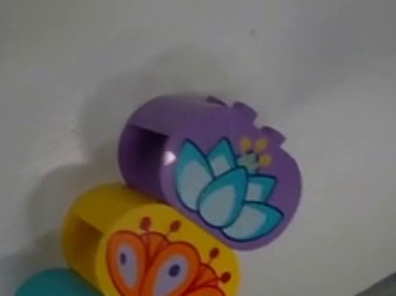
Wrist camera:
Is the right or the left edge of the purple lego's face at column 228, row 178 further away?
right
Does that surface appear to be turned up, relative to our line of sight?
no
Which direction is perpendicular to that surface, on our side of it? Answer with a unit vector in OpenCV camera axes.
x=0.54, y=0.17, z=-0.82
